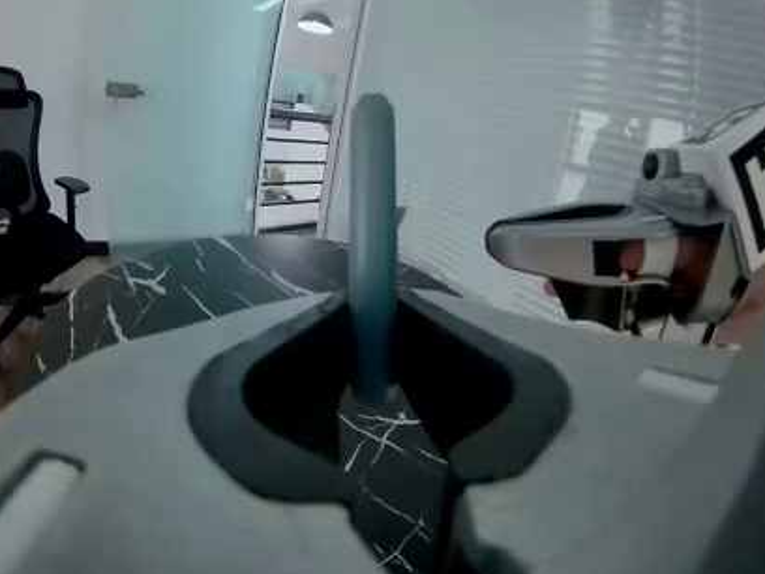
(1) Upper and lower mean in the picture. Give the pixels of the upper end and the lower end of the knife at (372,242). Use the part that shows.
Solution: (373,94) and (372,404)
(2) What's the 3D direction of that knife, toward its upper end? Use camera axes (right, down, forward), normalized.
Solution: [0.00, -0.96, -0.26]
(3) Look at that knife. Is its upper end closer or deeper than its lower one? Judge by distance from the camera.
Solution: closer
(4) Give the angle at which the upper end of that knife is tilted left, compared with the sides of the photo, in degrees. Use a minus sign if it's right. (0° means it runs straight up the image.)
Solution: 0
